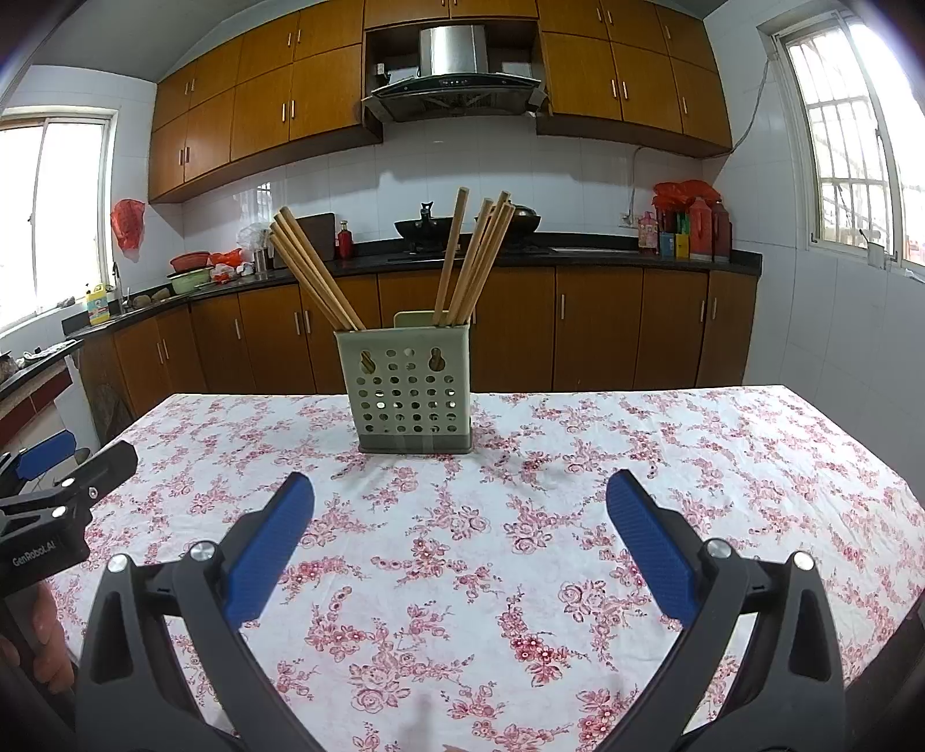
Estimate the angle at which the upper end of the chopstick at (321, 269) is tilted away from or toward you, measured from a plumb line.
toward by 8 deg
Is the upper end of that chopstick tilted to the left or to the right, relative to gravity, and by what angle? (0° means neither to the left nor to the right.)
left by 27 deg
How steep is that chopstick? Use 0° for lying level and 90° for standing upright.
62 deg
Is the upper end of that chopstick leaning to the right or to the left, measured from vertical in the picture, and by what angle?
left by 34 deg
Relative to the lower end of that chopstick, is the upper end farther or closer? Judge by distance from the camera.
closer
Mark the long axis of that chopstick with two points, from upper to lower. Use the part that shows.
(281, 207) and (363, 330)
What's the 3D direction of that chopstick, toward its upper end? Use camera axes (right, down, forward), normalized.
(-0.40, -0.70, -0.59)
